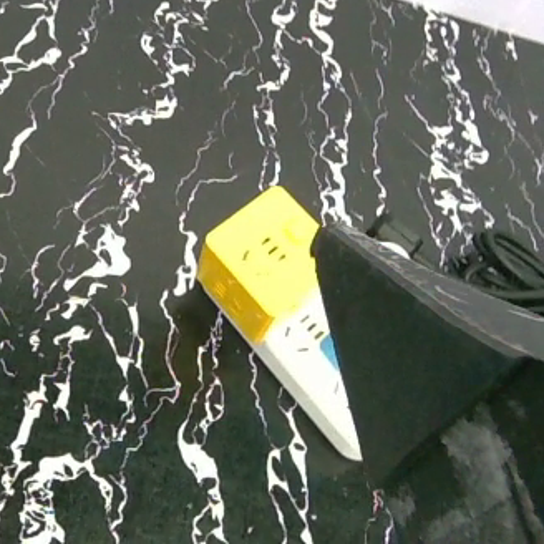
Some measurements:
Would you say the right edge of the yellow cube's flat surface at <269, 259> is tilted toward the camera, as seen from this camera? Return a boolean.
False

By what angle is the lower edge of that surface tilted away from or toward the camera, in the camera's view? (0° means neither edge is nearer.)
Toward by 23 degrees.

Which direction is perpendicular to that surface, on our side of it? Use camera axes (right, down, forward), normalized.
[0.17, -0.36, -0.92]

